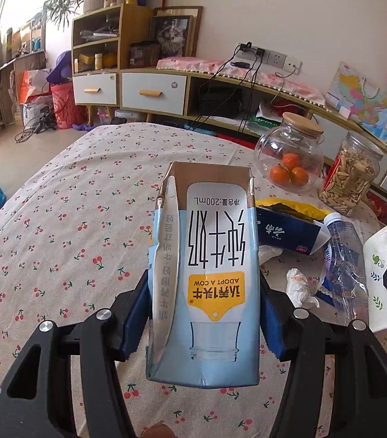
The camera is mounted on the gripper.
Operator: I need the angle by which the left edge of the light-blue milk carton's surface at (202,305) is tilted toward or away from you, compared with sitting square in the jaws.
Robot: away from me by 2°
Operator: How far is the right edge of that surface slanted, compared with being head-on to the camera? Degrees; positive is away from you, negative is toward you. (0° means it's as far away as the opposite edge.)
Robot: -2
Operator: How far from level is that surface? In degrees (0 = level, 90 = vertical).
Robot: 17°
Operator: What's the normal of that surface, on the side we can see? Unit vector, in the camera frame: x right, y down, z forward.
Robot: [-0.07, -0.48, -0.88]
